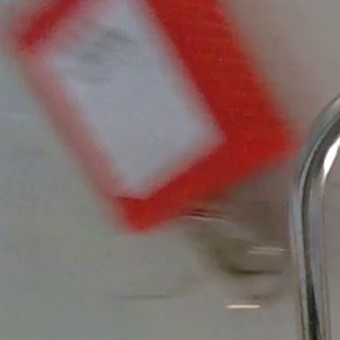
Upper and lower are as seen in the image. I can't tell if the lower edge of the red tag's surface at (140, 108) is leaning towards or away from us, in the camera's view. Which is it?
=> Away from us.
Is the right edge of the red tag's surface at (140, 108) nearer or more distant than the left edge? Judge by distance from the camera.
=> Nearer.
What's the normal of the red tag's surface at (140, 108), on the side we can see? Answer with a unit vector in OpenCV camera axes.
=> (-0.61, 0.18, -0.77)
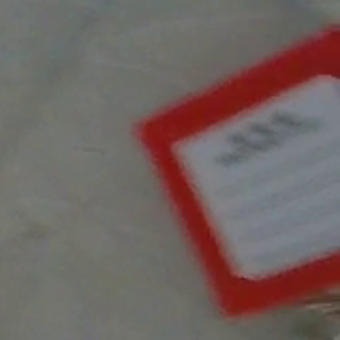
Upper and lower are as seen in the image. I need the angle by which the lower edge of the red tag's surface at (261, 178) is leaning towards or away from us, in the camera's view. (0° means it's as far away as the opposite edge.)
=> 2 degrees towards us.
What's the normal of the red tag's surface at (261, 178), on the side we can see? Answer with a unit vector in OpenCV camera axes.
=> (-0.21, -0.04, -0.98)
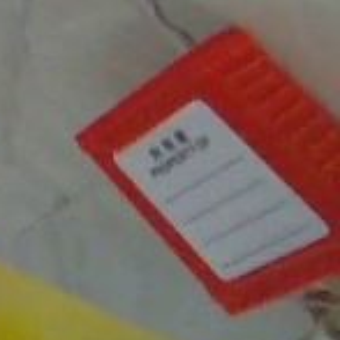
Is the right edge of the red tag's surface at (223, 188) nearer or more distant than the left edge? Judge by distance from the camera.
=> Nearer.
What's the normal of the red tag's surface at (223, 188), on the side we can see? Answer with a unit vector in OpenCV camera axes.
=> (-0.48, 0.42, -0.77)
